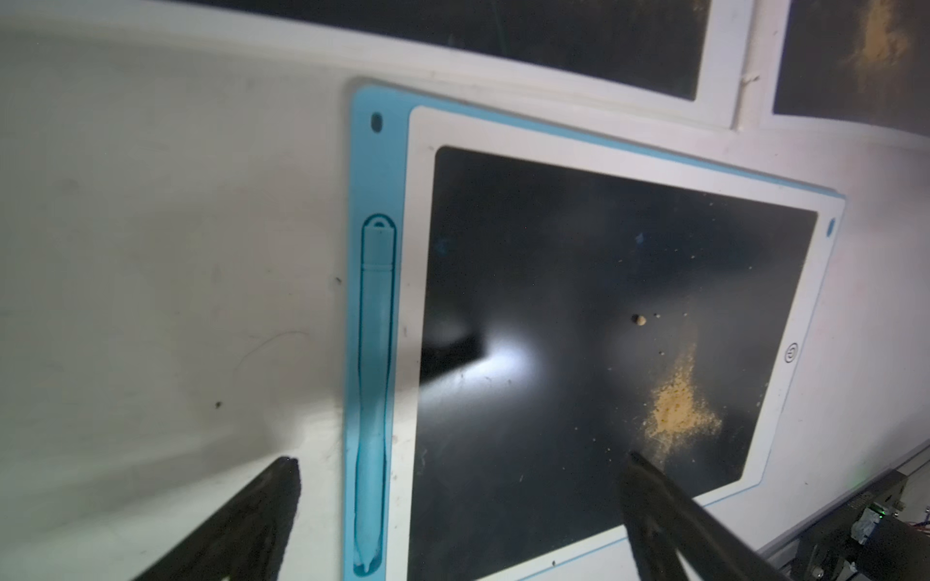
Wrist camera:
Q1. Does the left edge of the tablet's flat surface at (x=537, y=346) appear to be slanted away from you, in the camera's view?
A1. Nope

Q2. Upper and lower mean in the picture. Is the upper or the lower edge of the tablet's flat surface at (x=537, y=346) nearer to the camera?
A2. The upper edge

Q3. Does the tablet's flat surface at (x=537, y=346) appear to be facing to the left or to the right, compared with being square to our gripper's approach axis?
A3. To the right

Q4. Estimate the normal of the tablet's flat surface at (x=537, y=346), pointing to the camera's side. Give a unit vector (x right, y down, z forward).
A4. x=0.39, y=0.24, z=-0.89

